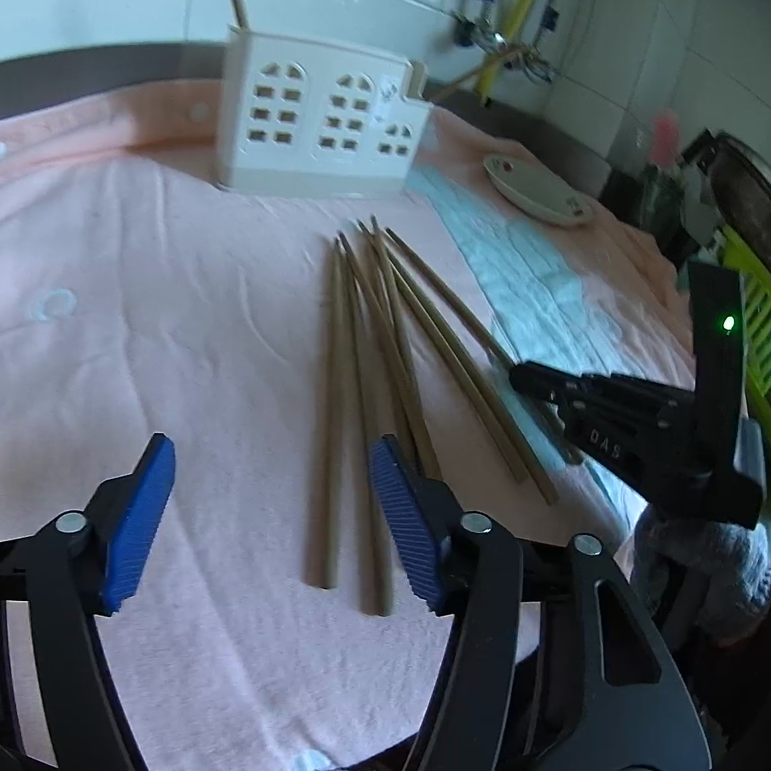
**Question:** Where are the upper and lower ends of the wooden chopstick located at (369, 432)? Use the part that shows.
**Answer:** (344, 247) and (381, 616)

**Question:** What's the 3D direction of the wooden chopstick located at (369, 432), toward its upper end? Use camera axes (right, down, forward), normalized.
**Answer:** (-0.13, -0.80, 0.59)

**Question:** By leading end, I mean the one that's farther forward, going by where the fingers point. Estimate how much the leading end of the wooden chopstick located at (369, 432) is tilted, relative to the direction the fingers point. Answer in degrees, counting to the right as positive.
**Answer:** 3

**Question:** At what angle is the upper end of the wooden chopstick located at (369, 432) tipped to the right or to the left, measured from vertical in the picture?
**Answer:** 6 deg left.

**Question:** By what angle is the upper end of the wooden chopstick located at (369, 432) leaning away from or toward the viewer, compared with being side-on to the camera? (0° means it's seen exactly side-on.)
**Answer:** 37 deg away.

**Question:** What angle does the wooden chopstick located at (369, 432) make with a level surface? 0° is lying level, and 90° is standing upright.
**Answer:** 0 deg.

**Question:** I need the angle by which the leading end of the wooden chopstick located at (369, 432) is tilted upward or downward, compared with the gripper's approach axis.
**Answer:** 31 deg up.

